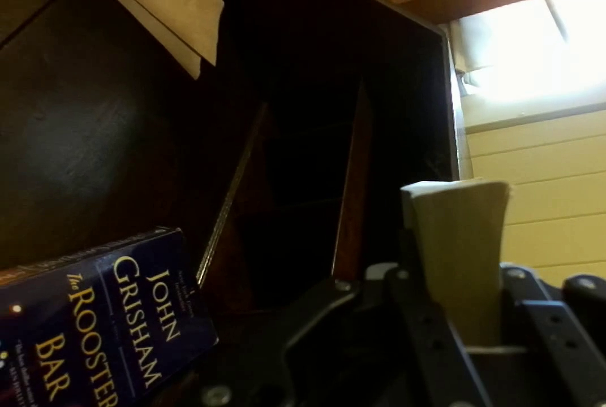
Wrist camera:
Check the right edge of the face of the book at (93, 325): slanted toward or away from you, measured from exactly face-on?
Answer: Away.
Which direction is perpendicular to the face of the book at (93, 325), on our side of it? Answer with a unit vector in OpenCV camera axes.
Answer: x=0.89, y=-0.16, z=-0.42
